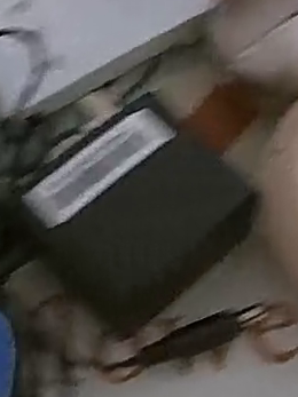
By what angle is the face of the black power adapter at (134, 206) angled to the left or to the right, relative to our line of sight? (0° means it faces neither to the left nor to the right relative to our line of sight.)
to the left by 2°
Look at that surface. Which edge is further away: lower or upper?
the upper edge
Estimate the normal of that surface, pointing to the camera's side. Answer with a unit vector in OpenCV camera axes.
x=-0.01, y=-0.40, z=-0.92
